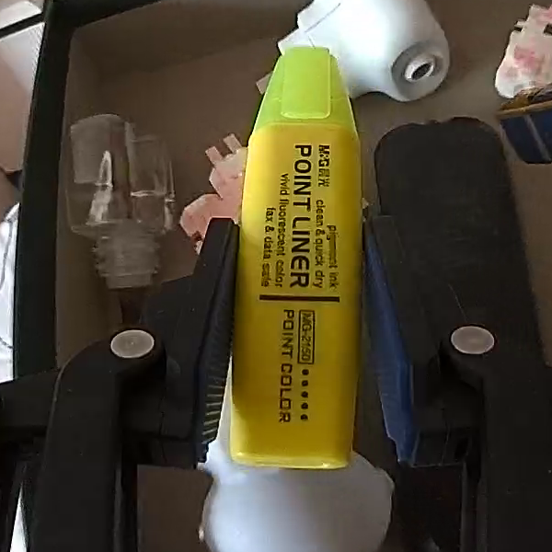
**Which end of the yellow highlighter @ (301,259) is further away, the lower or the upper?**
the upper end

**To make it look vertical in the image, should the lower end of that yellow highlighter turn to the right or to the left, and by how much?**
turn it 4° to the right

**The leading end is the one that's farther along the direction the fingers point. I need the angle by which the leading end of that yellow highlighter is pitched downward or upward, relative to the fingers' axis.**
38° upward

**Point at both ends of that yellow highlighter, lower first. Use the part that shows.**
(287,470) and (313,46)

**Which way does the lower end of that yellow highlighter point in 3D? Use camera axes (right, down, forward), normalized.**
[-0.08, 0.95, -0.31]

